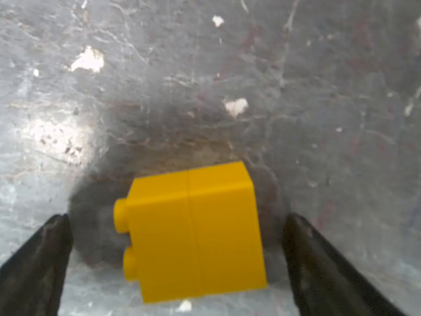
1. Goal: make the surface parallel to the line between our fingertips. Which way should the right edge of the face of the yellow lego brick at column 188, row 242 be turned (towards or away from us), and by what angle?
Turn it 1 degree away from us.
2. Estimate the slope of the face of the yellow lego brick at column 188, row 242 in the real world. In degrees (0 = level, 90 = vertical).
1 degree.
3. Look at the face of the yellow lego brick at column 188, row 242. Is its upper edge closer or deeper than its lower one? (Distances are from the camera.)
Closer.
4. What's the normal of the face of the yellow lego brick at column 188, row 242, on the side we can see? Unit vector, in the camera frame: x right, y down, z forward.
(0.08, 0.38, -0.92)
